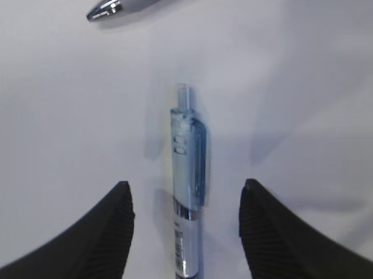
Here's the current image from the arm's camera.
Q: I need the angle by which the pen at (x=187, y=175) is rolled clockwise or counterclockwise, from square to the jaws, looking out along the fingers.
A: counterclockwise by 2°
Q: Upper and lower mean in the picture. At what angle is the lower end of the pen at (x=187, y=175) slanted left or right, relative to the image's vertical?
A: right by 2°
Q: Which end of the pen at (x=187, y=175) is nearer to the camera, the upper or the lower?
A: upper
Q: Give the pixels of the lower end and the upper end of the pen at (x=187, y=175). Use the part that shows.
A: (x=190, y=278) and (x=185, y=84)
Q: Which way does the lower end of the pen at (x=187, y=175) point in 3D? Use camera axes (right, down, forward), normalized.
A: [0.03, 0.96, 0.26]
